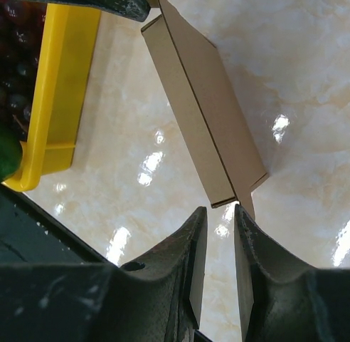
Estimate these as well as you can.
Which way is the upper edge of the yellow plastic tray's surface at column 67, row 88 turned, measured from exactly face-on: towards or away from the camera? towards the camera
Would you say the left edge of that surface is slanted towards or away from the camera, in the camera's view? towards the camera
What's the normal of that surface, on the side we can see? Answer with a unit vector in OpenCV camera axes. x=0.92, y=0.33, z=-0.22
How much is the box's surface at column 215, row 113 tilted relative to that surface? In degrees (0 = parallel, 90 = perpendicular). 43°
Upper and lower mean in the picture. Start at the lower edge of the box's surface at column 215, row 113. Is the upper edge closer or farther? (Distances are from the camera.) farther
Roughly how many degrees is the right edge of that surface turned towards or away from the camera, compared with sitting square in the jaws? 59° away from the camera
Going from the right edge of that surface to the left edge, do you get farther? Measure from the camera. nope
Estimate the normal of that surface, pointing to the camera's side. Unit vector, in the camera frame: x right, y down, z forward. x=0.78, y=-0.32, z=-0.54
